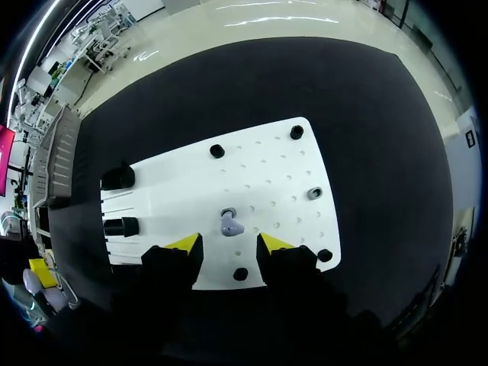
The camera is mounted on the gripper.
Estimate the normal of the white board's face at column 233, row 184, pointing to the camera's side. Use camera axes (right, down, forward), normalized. (-0.12, -0.15, -0.98)
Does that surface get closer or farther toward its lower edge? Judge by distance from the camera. Closer
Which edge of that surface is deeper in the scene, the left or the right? Left
